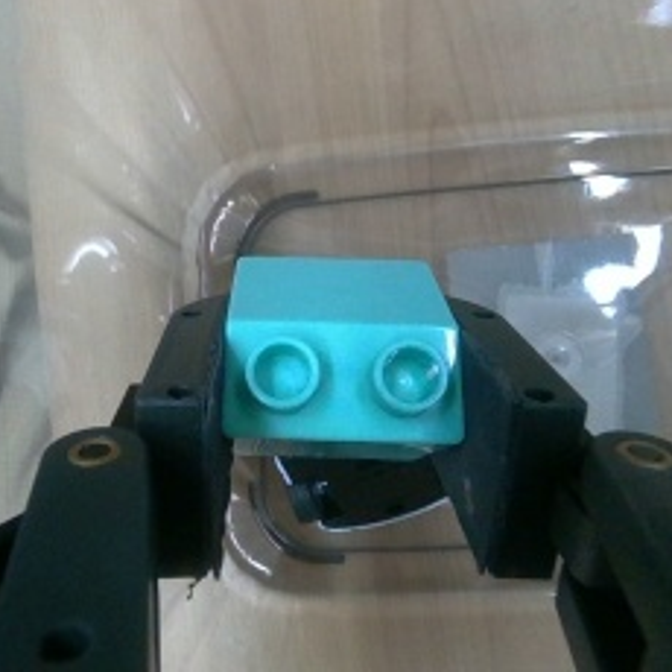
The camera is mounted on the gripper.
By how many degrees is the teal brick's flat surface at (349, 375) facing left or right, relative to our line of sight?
6 deg right
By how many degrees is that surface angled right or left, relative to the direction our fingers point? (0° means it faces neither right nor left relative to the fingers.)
2 deg left
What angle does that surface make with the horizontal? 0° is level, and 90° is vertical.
4 deg
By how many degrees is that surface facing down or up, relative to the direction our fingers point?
20 deg up
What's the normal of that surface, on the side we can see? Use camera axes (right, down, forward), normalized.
(0.08, -0.02, -1.00)
